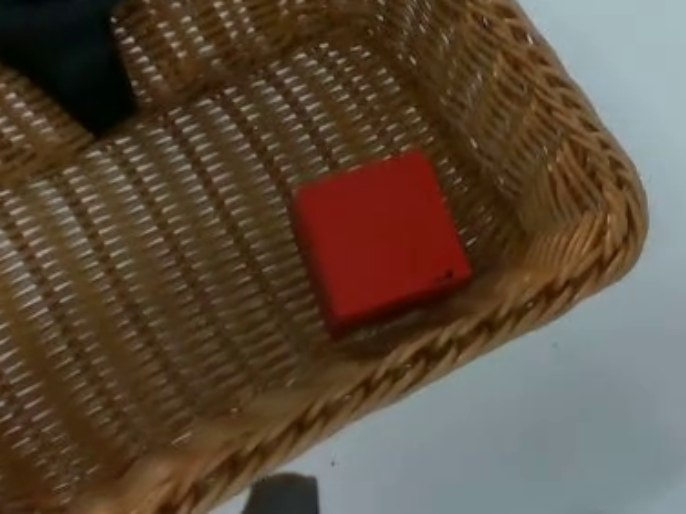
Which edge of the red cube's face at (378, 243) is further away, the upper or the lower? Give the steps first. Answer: Normal (right, down, forward): x=0.00, y=-0.36, z=-0.93
Result: the upper edge
